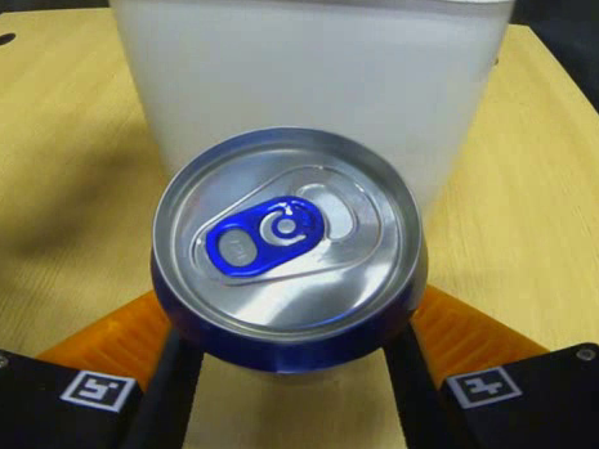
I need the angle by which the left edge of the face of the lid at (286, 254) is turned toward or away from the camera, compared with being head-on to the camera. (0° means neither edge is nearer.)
3 degrees away from the camera

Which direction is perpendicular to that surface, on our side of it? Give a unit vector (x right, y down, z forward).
(-0.02, -0.21, -0.98)

